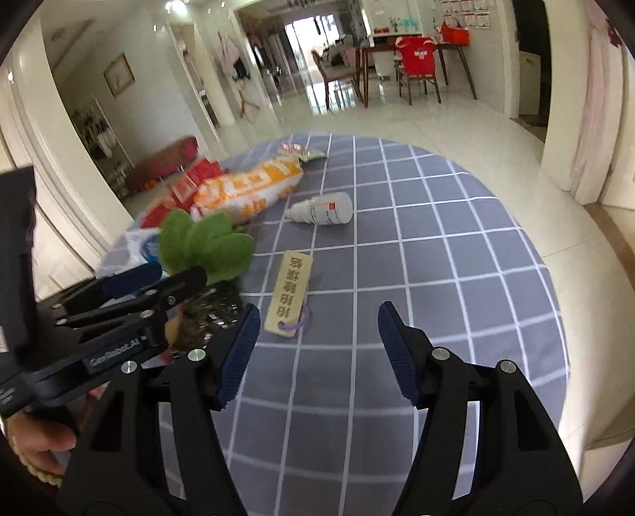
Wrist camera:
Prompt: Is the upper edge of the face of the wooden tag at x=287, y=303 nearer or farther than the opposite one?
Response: Farther

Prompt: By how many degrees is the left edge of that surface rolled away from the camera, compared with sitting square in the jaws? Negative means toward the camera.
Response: 3

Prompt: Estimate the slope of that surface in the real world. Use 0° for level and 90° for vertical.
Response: 19 degrees

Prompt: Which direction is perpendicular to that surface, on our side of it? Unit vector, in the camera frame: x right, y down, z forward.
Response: (-0.05, -0.40, -0.91)

